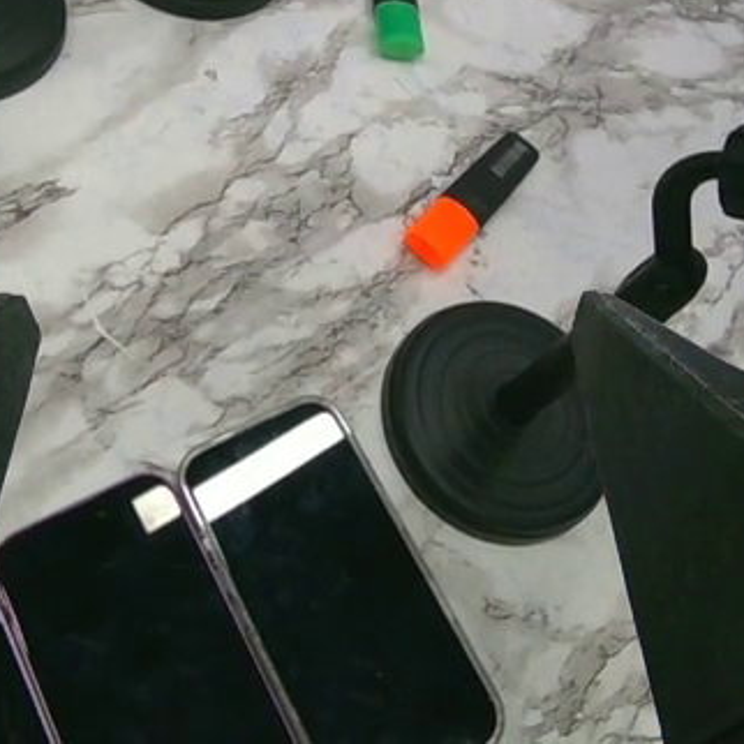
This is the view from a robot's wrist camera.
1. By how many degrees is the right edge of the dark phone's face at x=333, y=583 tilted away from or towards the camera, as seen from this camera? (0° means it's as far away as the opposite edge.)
Away by 16 deg.
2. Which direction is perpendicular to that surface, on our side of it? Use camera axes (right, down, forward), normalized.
[0.31, -0.36, -0.88]
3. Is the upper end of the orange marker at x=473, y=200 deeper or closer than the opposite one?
Deeper.
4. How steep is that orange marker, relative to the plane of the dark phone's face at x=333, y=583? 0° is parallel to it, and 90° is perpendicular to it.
2 deg.
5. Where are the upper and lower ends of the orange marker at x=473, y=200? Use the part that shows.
x=526, y=141 and x=420, y=259
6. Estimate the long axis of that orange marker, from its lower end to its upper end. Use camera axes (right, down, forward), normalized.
[0.57, -0.65, 0.51]
